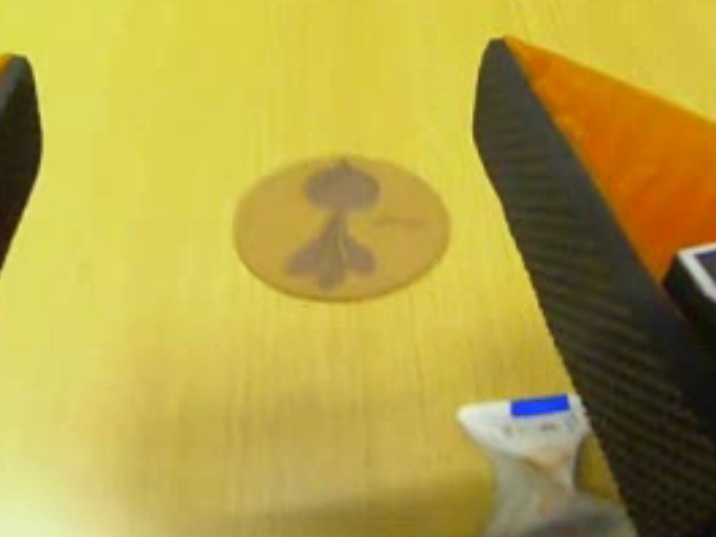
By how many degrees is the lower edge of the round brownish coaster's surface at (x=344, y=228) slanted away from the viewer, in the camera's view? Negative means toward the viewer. -31
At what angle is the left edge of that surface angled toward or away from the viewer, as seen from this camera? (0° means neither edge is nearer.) 2° toward the viewer
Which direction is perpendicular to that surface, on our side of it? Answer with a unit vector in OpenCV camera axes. [0.04, -0.46, -0.89]
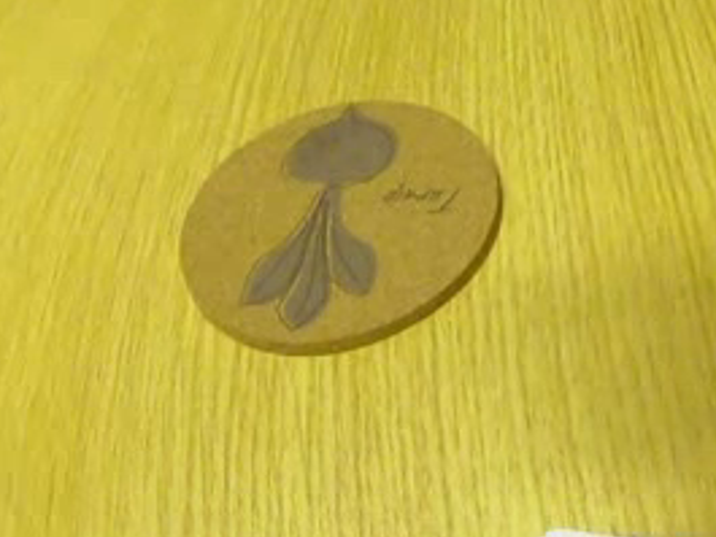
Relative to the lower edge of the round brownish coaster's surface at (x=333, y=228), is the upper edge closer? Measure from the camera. No
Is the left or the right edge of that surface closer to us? The right edge
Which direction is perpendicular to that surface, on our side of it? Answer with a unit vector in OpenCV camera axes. [-0.25, -0.59, -0.77]
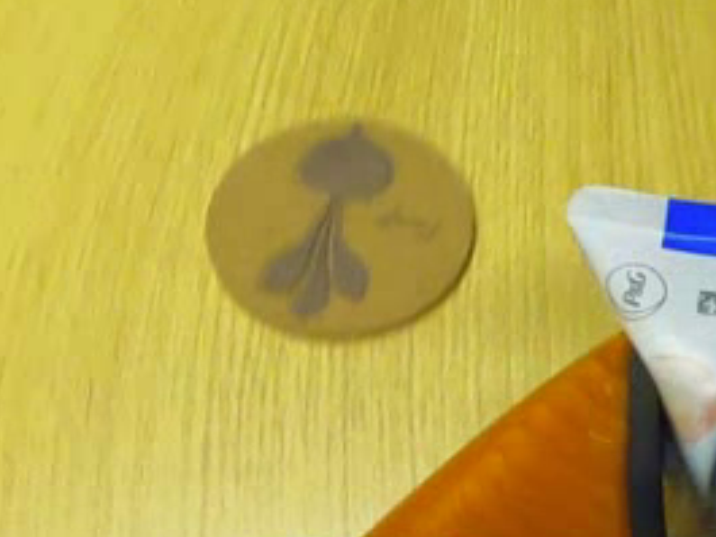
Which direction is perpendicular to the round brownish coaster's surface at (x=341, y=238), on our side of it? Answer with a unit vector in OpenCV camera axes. [-0.14, -0.44, -0.88]
